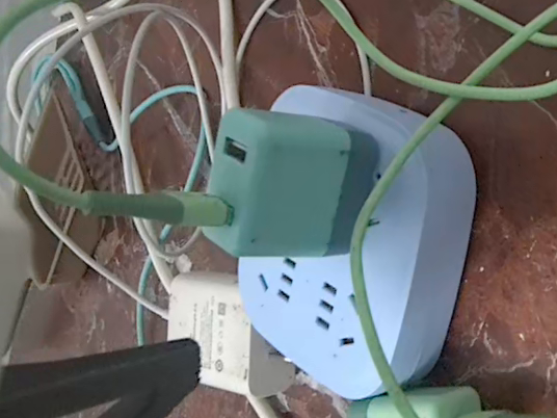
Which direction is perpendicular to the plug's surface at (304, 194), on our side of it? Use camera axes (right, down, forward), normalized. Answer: x=0.51, y=0.31, z=-0.80
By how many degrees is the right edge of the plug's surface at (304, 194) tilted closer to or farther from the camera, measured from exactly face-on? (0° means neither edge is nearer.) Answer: Farther from the camera by 34°.
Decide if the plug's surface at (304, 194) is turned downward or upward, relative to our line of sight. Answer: Downward.
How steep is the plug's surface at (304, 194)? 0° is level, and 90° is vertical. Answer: 89°.
